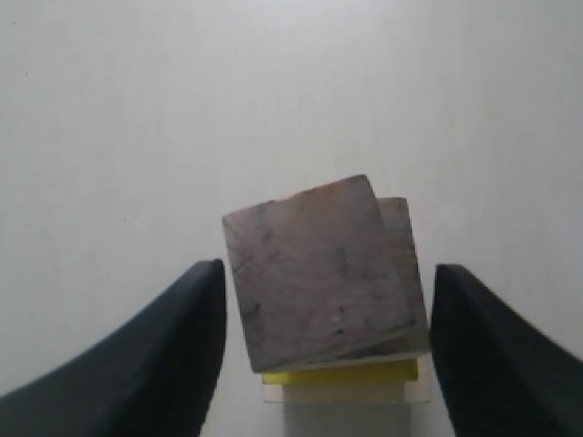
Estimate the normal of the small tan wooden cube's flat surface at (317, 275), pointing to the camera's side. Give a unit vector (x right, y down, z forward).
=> x=-0.10, y=-0.25, z=-0.96
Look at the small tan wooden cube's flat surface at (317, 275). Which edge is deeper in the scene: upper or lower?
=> Upper
